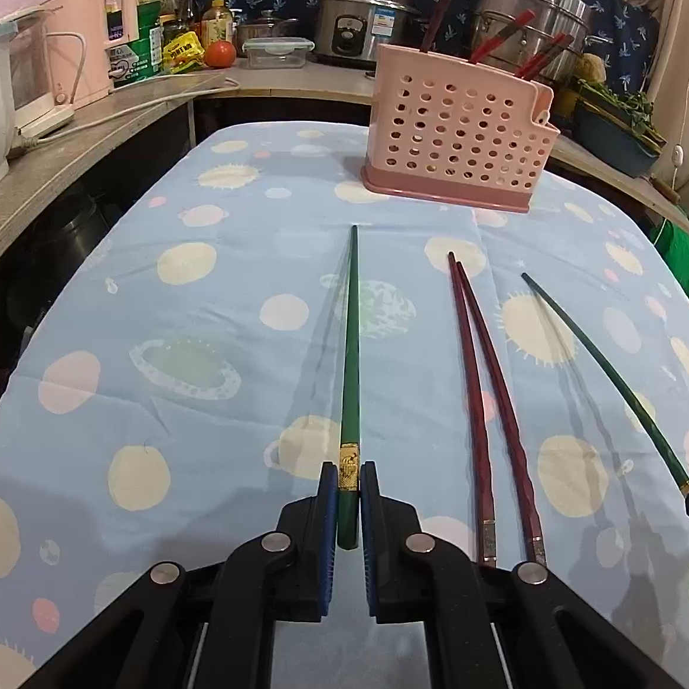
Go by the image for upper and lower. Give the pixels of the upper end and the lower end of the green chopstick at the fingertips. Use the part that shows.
(354, 226) and (348, 549)

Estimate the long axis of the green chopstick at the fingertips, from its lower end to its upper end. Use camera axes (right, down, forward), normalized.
[0.03, -0.60, 0.80]

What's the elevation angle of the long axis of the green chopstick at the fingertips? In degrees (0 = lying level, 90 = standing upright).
15 deg

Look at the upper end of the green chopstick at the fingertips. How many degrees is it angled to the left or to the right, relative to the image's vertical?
to the right by 1 deg

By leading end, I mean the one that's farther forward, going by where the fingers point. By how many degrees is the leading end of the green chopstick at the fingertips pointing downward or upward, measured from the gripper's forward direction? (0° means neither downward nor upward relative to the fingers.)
upward by 27 deg

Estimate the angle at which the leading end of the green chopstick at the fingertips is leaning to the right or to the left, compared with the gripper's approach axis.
to the right by 2 deg

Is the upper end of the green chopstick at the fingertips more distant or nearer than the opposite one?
more distant

